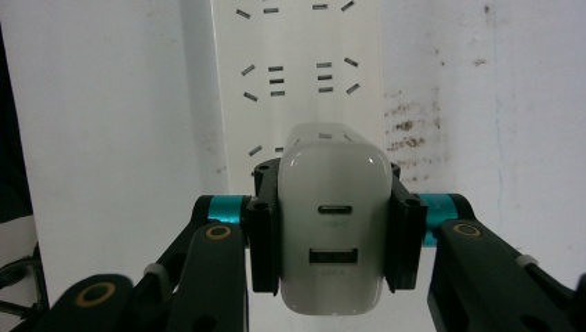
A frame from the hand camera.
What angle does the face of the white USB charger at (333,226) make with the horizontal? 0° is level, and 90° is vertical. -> 7°
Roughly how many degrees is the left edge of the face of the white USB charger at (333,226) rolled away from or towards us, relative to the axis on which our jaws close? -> 0°
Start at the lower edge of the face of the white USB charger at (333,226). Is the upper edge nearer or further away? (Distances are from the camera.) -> Nearer
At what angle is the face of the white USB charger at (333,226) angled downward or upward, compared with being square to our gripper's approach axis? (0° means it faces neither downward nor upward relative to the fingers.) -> 6° up
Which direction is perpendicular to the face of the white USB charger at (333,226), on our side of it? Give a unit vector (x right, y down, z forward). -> [0.01, 0.22, -0.98]
